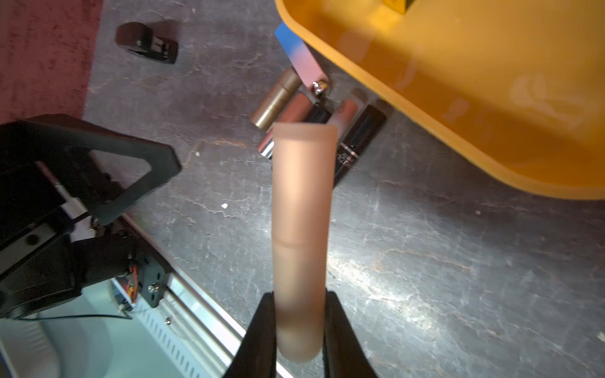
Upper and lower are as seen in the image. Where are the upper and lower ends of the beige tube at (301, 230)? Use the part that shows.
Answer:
(305, 123) and (296, 361)
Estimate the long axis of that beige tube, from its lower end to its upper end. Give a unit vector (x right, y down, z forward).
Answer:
(0.04, -0.96, -0.28)
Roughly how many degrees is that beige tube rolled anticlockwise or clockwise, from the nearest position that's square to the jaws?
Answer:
Clockwise by 2°.
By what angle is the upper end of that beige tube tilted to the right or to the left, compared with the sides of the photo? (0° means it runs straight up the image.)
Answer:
To the right by 2°.
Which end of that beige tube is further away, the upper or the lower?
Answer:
The lower end.
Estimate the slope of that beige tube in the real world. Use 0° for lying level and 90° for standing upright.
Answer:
12°.
